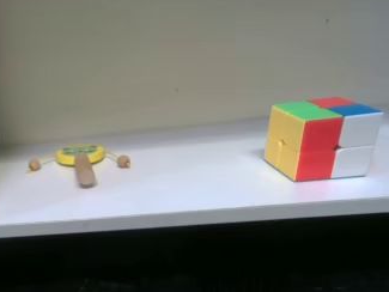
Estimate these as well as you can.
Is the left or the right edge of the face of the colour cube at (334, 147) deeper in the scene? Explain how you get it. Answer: Normal (right, down, forward): [0.27, 0.34, -0.90]
Result: right
